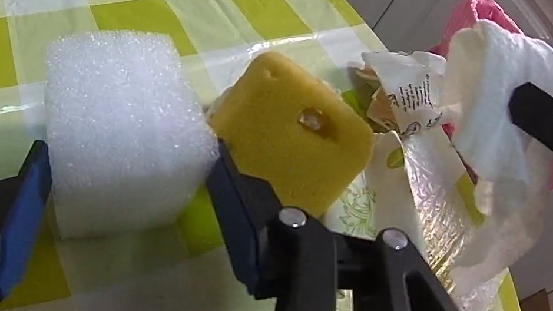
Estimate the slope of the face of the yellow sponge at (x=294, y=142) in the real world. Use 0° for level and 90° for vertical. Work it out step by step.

Normal (right, down, forward): x=0.12, y=0.41, z=-0.91
Up: x=0.46, y=-0.44, z=-0.77
Result: 55 deg

